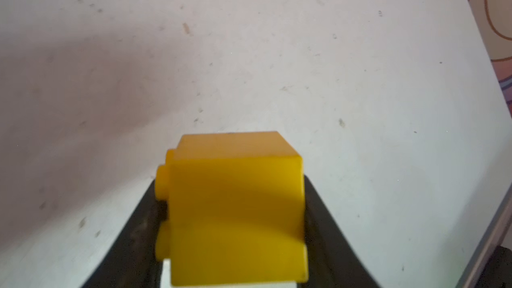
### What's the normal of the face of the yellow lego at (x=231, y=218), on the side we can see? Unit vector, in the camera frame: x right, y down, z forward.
(0.17, 0.21, -0.96)

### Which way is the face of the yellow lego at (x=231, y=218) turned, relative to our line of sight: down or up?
Down.

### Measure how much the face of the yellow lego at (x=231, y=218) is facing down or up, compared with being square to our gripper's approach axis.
33° up.

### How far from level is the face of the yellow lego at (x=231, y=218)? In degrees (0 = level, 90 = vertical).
24°.

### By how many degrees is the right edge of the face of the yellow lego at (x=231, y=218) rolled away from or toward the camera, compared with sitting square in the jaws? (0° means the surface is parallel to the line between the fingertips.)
2° away.

